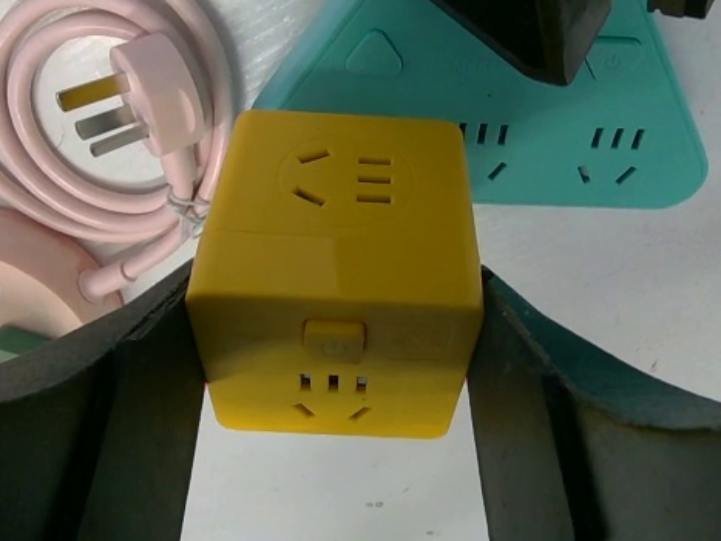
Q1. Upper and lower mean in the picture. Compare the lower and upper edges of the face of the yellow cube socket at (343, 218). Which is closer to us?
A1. lower

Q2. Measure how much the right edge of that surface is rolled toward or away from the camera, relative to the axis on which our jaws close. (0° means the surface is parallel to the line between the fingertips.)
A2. 3 degrees away

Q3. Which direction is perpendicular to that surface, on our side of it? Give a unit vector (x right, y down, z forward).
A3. [0.04, -0.61, -0.79]

